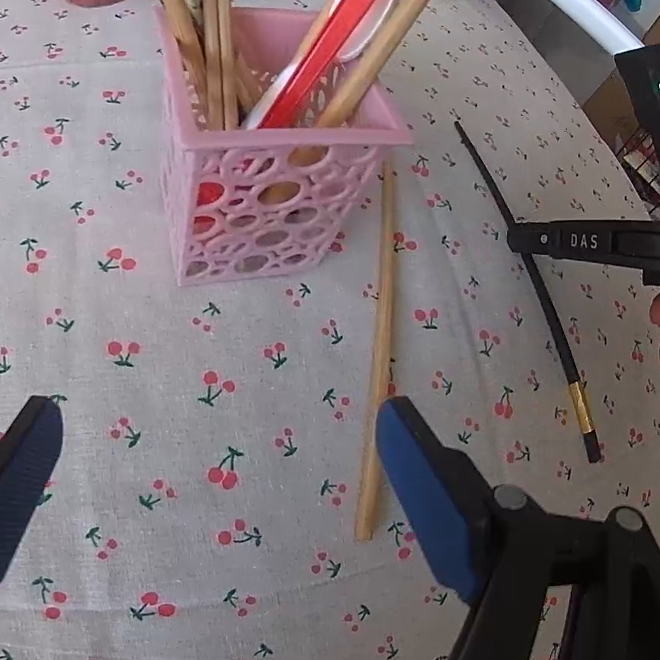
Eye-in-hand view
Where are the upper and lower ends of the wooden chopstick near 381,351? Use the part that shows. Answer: 386,159 and 357,541
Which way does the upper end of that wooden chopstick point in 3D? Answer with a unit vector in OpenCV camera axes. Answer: [0.10, -0.92, 0.39]
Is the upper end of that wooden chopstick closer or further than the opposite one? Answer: Further
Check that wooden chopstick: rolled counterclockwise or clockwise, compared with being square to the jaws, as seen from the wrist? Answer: Clockwise
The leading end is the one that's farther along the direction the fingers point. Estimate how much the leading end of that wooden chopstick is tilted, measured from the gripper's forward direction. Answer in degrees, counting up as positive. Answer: 48
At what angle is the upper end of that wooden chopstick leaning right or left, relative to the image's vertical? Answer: 4° right
